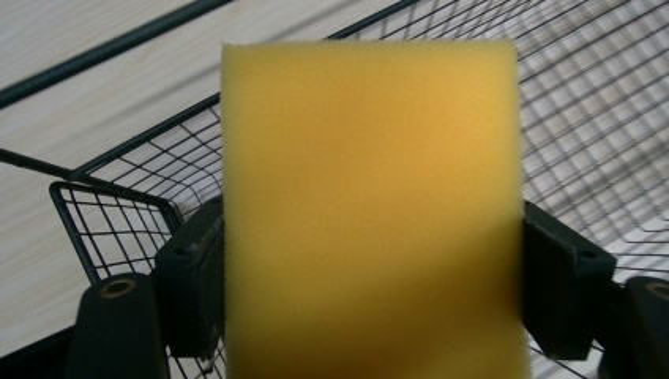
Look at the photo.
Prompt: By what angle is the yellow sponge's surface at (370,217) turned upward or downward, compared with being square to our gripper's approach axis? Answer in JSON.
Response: {"direction": "up", "degrees": 16}

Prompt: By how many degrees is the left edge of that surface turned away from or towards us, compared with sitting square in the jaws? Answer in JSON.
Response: {"direction": "towards", "degrees": 1}

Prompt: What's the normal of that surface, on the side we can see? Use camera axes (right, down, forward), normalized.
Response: [0.02, 0.02, -1.00]

